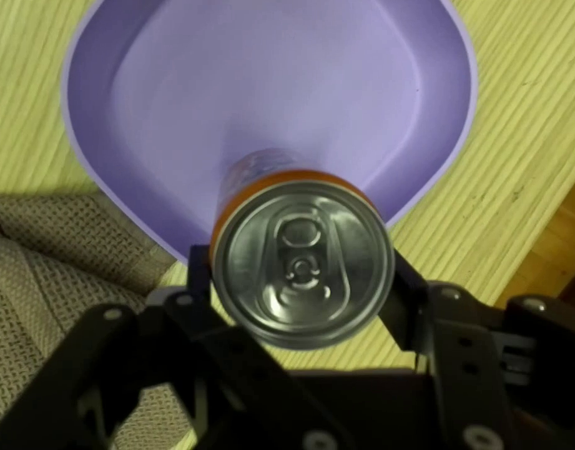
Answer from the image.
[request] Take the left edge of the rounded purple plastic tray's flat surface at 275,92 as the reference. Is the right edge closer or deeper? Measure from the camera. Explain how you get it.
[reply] Normal (right, down, forward): [0.22, 0.25, -0.94]
Result: deeper
